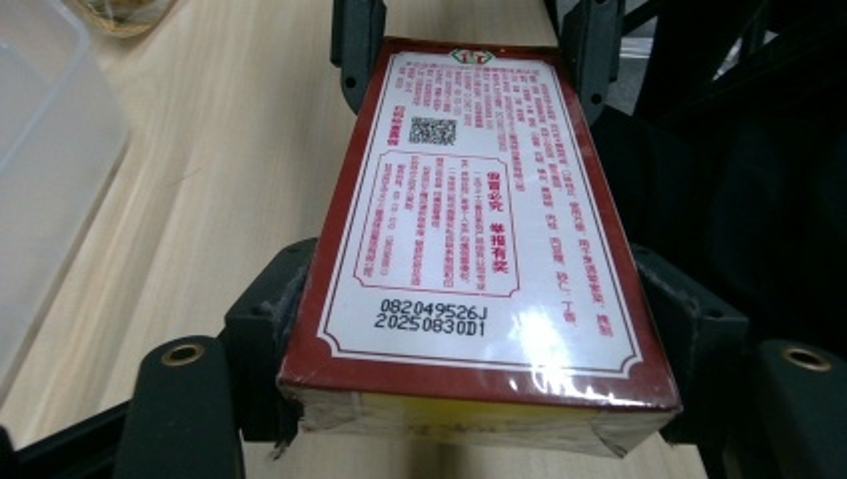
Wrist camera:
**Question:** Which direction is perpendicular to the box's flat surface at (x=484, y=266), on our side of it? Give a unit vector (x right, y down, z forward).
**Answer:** x=0.03, y=-0.62, z=-0.79

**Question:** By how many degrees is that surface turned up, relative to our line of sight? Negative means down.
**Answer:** 35

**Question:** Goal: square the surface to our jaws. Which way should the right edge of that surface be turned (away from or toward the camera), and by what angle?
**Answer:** Turn it toward the camera by 2°.

